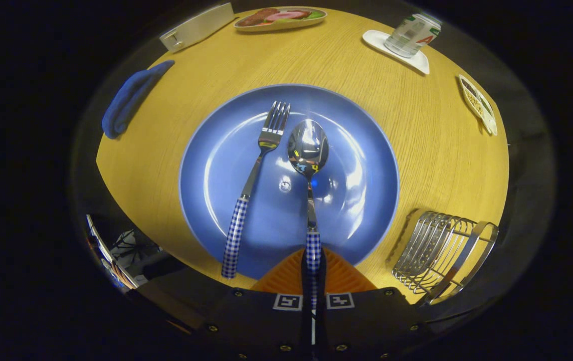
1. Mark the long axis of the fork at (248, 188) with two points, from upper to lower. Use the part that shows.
(287, 103) and (226, 277)
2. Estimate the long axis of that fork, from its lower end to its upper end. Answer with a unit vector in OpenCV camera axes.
(0.27, -0.93, 0.24)
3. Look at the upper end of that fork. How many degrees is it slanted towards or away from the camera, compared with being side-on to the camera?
11° away
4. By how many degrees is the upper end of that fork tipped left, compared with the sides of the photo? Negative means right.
-19
